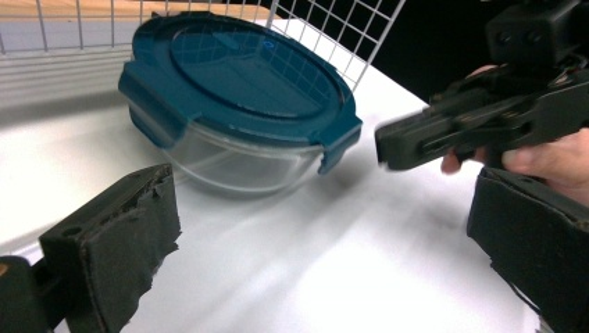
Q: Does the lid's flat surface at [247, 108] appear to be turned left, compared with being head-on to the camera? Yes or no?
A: no
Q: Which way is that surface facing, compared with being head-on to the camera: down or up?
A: up
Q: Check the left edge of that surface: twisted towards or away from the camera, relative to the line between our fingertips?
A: towards the camera
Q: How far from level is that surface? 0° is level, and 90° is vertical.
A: 3°
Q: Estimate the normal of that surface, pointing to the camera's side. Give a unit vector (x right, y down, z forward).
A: (0.35, -0.65, -0.68)
